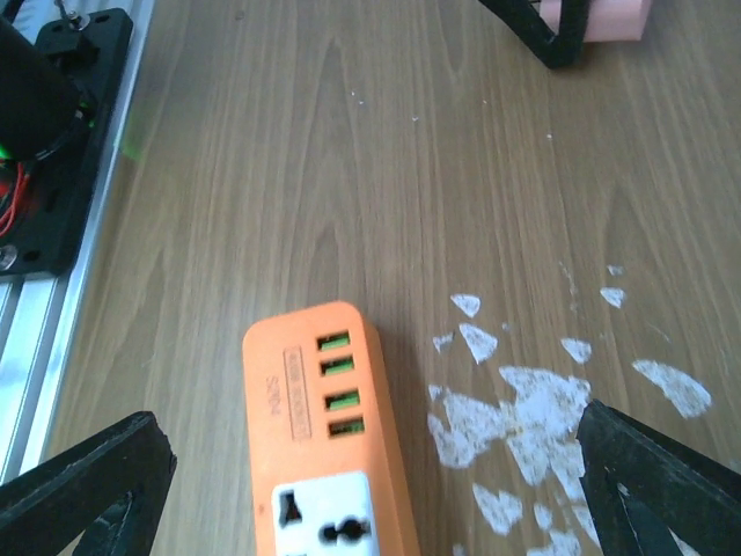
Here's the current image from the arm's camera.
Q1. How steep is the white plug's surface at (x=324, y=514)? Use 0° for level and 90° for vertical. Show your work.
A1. Normal (right, down, forward): (-0.21, -0.35, -0.91)
Up: (-0.20, -0.36, -0.91)
Result: 1°.

